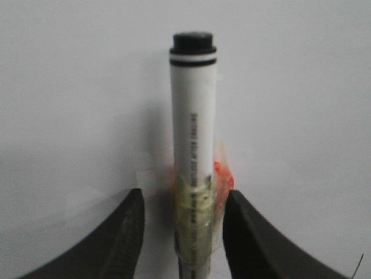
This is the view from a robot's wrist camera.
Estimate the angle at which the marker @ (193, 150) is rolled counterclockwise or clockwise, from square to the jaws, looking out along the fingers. counterclockwise by 3 degrees
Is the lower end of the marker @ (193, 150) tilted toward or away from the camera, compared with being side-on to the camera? away
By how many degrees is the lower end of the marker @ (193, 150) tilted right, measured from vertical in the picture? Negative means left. 0
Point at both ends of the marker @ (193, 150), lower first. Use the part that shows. (193, 278) and (193, 32)
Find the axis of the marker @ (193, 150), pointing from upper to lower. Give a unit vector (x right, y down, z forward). [0.01, 0.91, 0.41]
